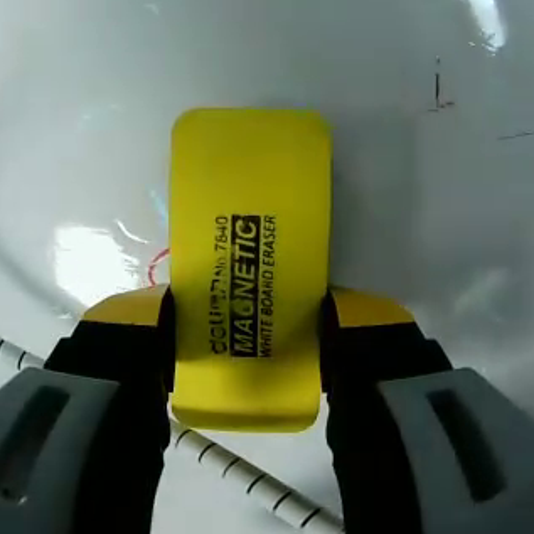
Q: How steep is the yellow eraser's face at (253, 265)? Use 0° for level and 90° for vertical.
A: 2°
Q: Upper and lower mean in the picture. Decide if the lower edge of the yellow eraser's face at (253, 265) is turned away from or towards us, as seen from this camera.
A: away
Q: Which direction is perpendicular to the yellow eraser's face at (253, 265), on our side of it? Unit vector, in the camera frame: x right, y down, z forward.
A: x=0.02, y=0.20, z=-0.98
